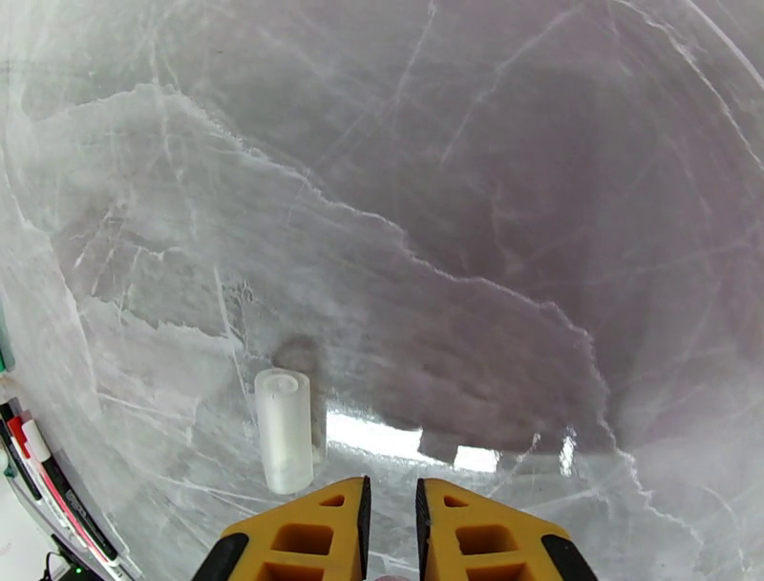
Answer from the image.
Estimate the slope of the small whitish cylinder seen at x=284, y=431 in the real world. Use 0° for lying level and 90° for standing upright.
2 degrees

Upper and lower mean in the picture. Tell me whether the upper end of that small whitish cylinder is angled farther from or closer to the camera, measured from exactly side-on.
Closer

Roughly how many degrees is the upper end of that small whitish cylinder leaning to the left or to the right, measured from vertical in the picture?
3 degrees left

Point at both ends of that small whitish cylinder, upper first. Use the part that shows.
x=282, y=368 and x=288, y=493

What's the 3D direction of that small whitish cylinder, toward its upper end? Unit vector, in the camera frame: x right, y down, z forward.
x=0.09, y=-0.96, z=-0.26

